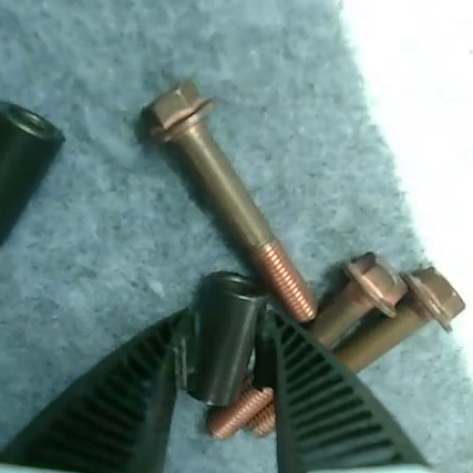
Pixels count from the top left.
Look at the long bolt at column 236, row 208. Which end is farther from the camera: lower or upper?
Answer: Lower.
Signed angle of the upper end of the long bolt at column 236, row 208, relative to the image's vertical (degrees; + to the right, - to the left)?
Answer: -34
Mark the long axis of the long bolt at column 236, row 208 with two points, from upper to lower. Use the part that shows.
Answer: column 160, row 95 and column 311, row 319
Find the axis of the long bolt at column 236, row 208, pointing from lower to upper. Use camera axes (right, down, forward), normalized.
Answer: (-0.53, -0.77, -0.35)
